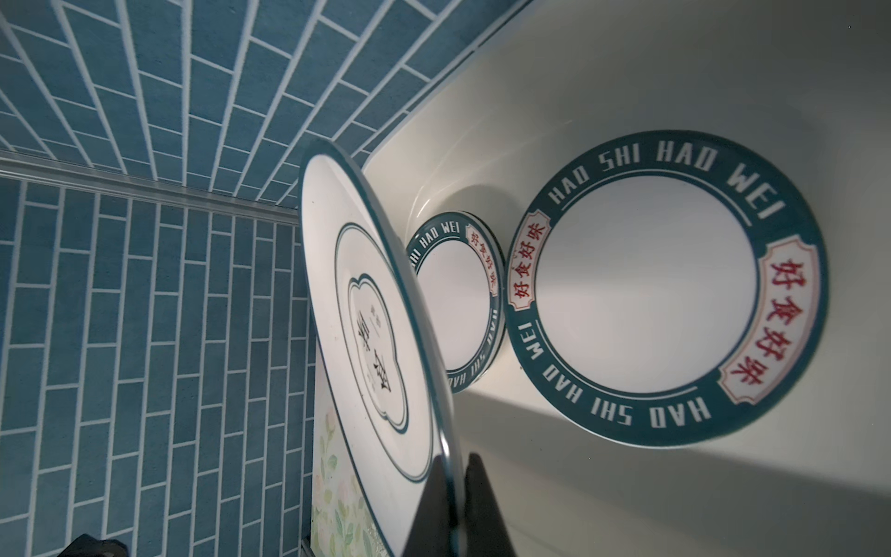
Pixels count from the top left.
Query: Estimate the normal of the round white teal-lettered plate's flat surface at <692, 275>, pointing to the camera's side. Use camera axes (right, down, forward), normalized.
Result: (-0.78, -0.04, -0.62)
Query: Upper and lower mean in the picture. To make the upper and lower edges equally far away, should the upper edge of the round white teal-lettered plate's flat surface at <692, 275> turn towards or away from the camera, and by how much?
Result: turn it 3° towards the camera
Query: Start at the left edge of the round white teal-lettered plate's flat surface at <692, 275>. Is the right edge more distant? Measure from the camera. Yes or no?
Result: no
